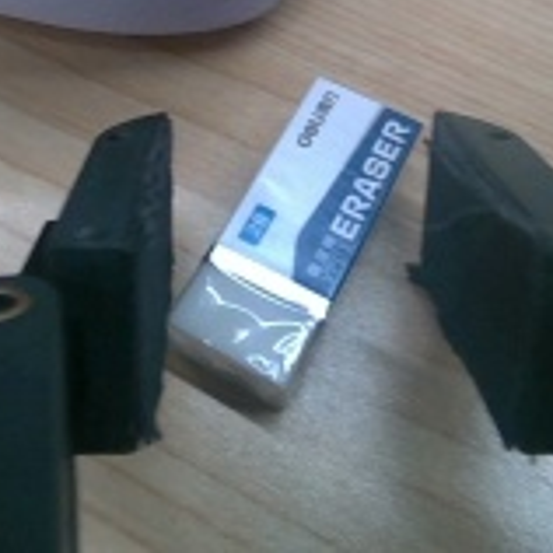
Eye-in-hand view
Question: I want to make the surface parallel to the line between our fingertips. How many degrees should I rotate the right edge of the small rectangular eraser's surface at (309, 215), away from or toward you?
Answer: turn it 1° away from me

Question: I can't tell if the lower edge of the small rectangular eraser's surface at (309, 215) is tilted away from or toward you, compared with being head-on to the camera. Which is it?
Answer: toward

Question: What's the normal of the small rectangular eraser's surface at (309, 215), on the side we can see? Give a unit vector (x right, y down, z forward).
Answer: (0.04, -0.34, -0.94)

